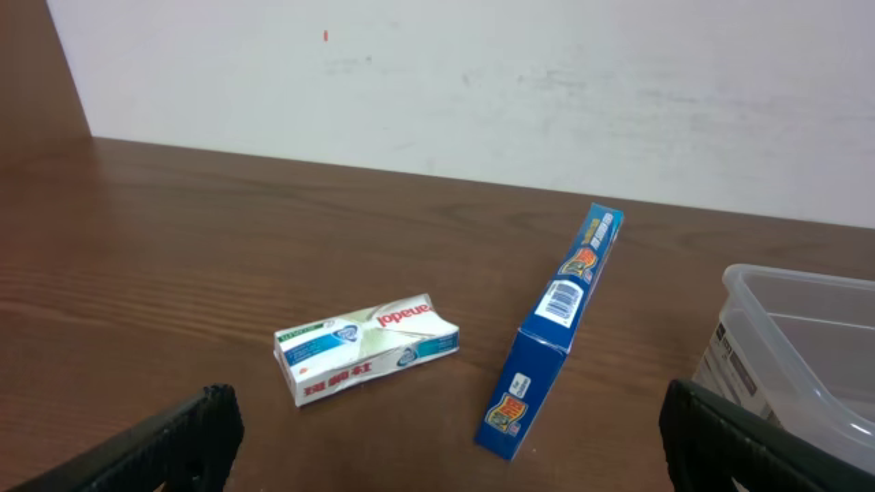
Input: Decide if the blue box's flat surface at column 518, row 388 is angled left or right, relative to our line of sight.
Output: left
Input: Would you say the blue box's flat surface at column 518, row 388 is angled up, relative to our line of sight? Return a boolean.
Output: false
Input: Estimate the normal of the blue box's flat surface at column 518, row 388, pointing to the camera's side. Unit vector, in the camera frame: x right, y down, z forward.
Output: x=-0.47, y=0.45, z=-0.76
